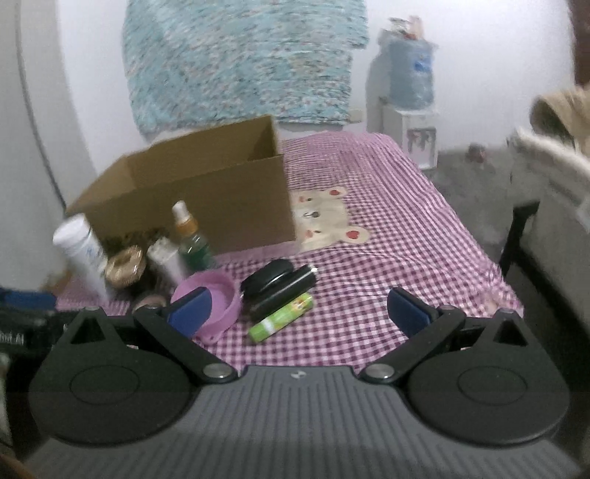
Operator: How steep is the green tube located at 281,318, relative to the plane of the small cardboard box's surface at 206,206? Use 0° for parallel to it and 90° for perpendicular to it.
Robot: 33 deg
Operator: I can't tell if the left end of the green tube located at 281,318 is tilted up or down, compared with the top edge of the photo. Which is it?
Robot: down
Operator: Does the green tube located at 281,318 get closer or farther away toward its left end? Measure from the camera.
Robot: closer
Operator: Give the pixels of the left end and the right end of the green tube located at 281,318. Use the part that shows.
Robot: 250,337 and 312,297
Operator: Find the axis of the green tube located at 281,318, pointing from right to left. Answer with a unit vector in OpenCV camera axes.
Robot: x=-0.79, y=0.44, z=-0.42
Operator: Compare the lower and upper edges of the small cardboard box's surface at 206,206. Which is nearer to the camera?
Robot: upper
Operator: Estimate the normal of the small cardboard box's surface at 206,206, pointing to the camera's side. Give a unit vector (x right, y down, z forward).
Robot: x=0.07, y=0.60, z=-0.79
